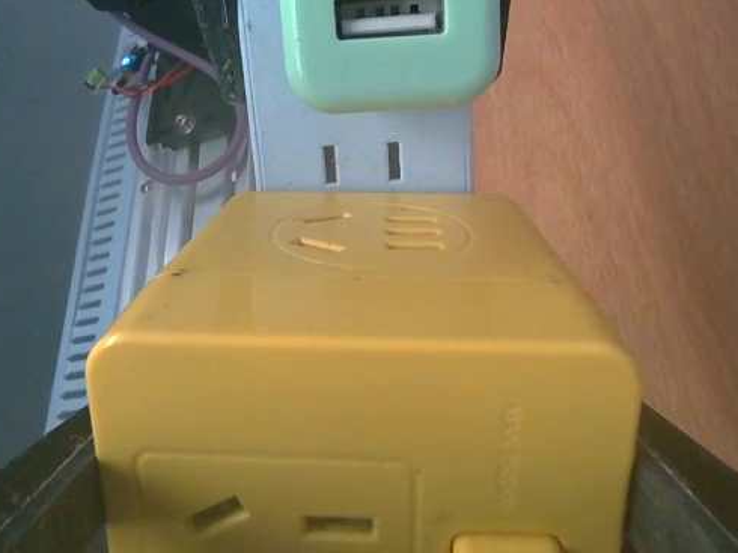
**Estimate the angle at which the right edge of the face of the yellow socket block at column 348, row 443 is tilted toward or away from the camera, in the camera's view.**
toward by 3°

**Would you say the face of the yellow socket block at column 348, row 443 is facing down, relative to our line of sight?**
yes

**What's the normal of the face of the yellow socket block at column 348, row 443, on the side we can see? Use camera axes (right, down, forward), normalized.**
[-0.02, 0.38, -0.92]

